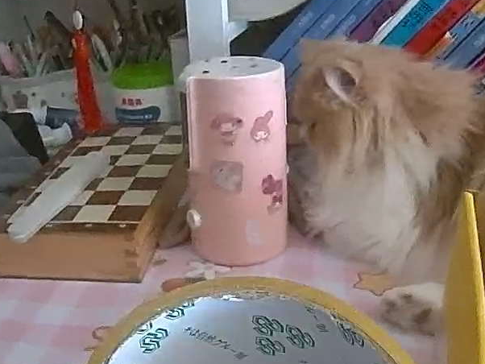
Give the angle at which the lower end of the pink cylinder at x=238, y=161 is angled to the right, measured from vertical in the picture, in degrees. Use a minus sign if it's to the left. -2
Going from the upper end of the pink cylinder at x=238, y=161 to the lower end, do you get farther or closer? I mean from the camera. farther
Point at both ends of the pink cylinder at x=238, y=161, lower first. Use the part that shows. x=235, y=266 and x=241, y=56
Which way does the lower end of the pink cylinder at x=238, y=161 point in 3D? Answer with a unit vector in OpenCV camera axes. (-0.03, 0.92, 0.39)
